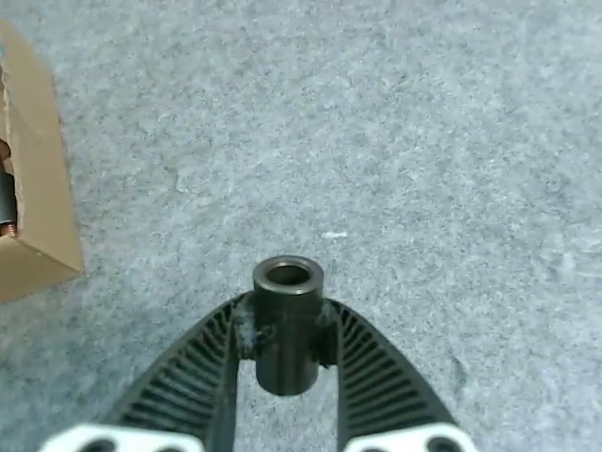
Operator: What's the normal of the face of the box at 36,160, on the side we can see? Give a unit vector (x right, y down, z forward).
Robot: (0.94, -0.33, 0.09)
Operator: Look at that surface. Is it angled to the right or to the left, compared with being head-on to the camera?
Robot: Right
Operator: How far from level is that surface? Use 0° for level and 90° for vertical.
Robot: 86°
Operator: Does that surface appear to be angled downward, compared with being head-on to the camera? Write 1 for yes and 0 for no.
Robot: 0
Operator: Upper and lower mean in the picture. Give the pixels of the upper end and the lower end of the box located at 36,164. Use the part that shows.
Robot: 21,20 and 52,295
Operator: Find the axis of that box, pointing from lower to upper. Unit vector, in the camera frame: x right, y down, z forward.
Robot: (-0.31, -0.89, 0.34)
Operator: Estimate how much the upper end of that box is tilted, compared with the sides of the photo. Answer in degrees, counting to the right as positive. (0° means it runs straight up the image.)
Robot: -6
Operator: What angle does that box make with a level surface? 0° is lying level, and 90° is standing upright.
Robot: 3°
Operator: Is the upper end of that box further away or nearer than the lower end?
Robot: Further away
